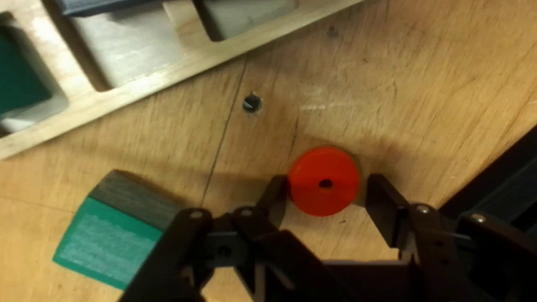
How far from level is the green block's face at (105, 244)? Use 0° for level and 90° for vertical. 2 degrees.
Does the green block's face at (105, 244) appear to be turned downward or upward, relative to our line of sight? Downward.
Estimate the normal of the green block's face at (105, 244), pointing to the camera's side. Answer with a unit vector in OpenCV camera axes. x=0.10, y=0.30, z=-0.95
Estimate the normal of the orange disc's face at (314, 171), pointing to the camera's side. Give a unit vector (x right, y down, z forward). x=0.08, y=0.28, z=-0.96
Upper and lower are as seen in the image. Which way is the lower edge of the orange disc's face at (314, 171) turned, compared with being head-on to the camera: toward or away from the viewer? Away from the viewer.
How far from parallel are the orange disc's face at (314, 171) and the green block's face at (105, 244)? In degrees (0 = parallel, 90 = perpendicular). 2 degrees.
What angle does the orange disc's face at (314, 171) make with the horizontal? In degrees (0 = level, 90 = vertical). 3 degrees.
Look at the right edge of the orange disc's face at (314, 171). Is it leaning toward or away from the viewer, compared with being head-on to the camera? Away from the viewer.
